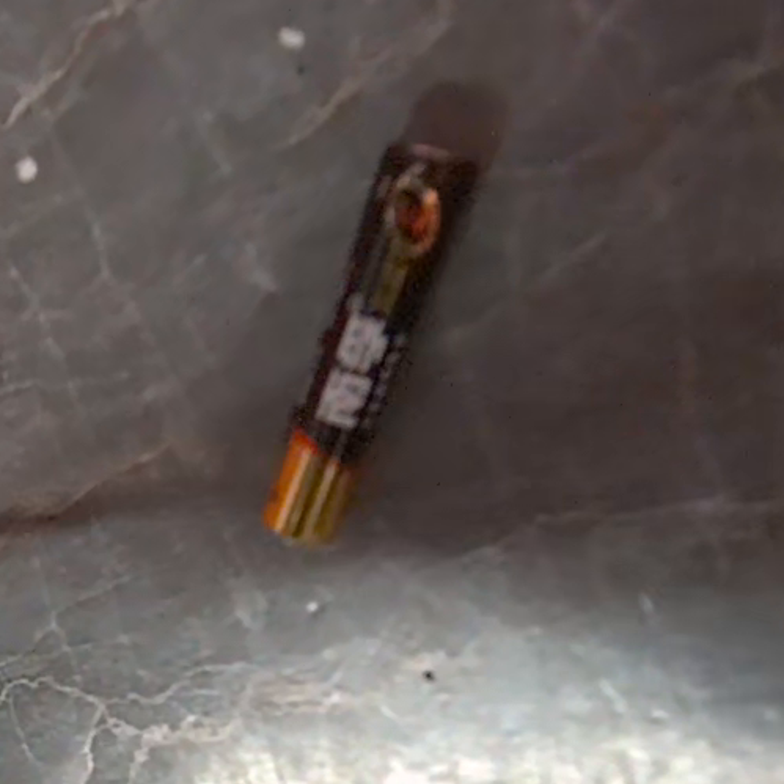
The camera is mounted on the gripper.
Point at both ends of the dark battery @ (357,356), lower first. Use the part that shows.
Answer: (290,540) and (434,147)
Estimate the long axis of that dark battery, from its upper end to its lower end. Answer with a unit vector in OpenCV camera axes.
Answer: x=-0.33, y=0.92, z=0.24
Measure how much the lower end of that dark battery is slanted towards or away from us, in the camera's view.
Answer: 13° away.
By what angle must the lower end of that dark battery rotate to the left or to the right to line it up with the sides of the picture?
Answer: Turn it 20° right.
